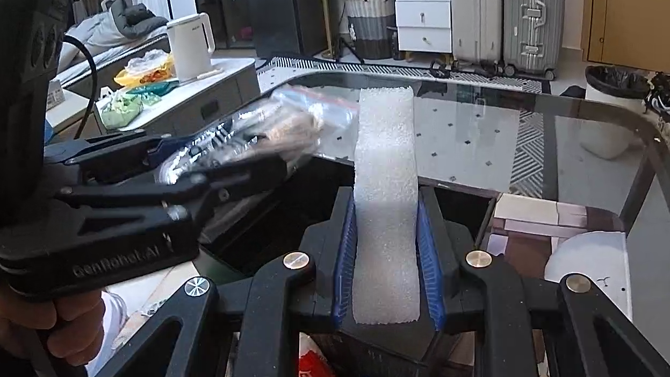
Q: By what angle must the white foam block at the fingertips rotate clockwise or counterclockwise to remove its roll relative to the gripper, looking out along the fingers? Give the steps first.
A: Ends: upper [384, 87]; lower [388, 323]
Axis, lower to upper (right, down, forward): x=0.03, y=-0.97, z=0.23
Fingers: x=0.14, y=-0.46, z=0.88
Result: turn it 1° CW
